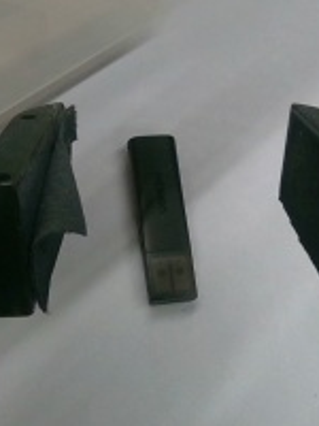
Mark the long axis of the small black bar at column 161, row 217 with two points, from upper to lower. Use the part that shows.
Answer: column 150, row 135 and column 173, row 302
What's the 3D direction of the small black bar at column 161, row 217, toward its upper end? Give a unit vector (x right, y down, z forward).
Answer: x=-0.13, y=-0.93, z=0.35
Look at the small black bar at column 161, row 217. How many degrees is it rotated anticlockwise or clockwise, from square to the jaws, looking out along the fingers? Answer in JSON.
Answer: {"direction": "anticlockwise", "degrees": 10}
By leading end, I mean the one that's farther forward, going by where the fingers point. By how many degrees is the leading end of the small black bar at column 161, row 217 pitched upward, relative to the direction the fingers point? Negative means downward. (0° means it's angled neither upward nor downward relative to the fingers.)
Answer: 46
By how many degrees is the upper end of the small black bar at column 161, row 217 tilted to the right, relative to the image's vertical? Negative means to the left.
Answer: -8
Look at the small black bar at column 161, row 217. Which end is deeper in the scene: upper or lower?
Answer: the upper end
